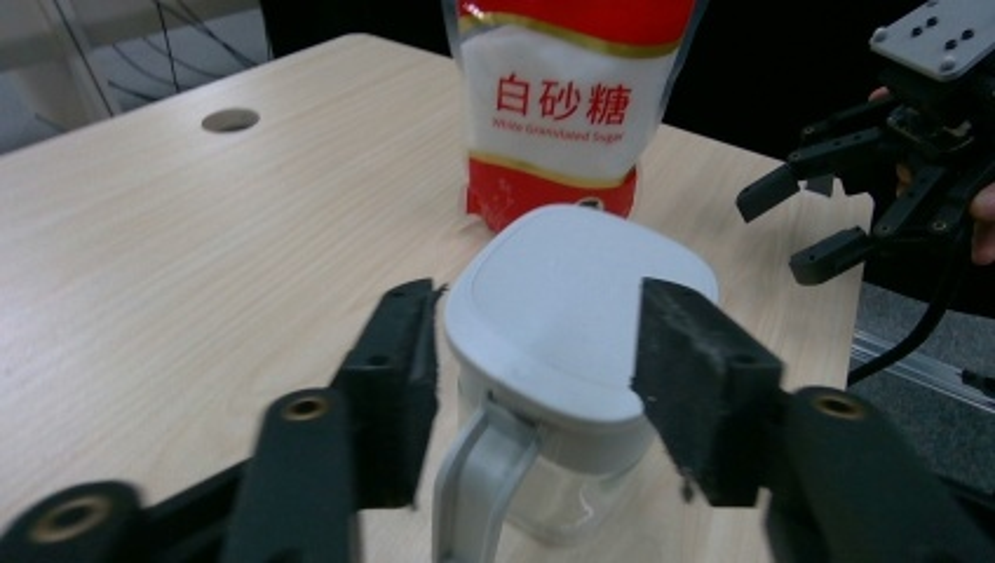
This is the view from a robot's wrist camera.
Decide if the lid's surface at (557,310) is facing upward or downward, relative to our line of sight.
up

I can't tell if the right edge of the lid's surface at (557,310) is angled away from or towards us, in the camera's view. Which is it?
away

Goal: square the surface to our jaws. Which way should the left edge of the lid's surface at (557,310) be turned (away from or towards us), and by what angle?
turn it away from us by 5 degrees

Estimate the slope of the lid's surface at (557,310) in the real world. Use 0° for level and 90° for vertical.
2 degrees

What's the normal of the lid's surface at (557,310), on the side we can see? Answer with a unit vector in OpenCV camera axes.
(0.08, -0.69, -0.72)

